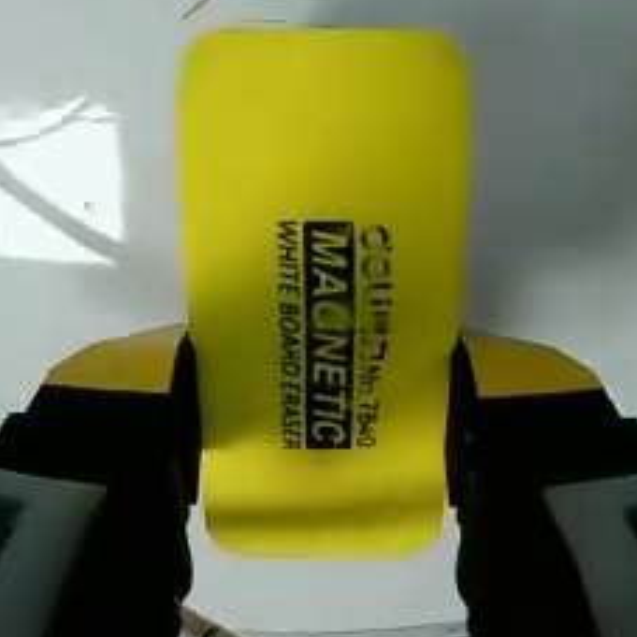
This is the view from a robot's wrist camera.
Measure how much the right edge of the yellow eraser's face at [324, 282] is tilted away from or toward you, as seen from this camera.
0°
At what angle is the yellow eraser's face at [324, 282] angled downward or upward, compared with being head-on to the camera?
Down by 19°
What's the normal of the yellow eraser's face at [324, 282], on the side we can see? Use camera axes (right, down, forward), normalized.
[-0.01, 0.38, -0.93]
